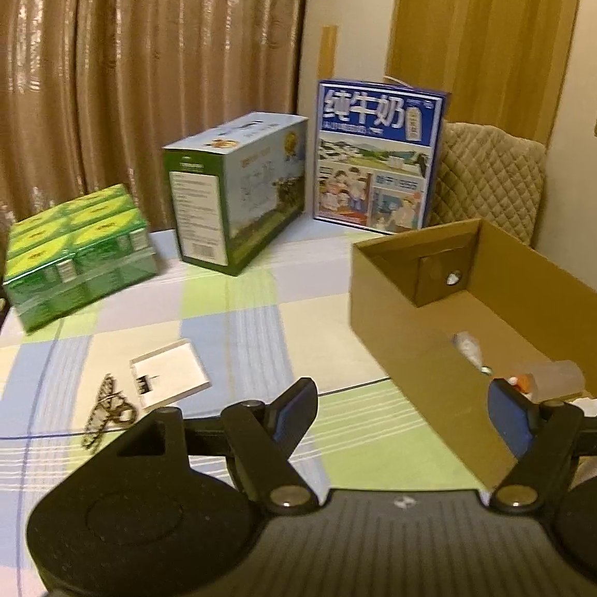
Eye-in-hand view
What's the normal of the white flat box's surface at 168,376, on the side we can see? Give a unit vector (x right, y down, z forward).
[-0.04, -0.78, -0.62]

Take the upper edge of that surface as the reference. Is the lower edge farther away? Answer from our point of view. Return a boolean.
false

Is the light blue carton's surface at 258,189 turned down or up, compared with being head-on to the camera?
down

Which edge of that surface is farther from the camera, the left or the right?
right

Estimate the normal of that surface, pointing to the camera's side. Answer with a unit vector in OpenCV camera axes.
[0.90, 0.23, -0.36]

